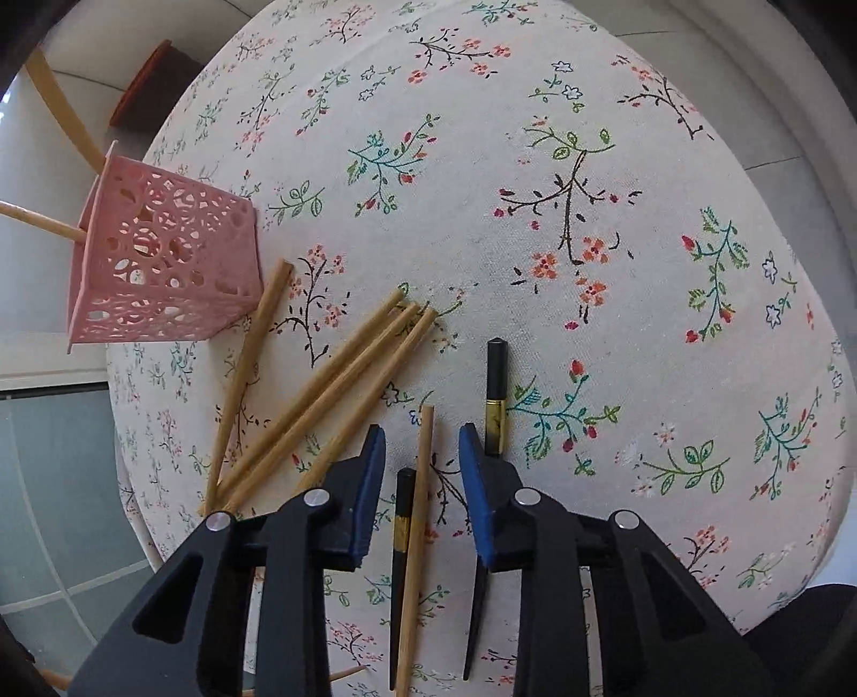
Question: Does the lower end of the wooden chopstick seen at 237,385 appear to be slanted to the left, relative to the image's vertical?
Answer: yes

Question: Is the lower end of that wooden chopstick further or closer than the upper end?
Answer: further

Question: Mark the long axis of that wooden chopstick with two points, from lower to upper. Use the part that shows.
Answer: 206,515 and 288,261

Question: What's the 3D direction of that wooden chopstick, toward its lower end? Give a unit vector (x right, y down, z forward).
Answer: [-0.48, 0.87, 0.13]

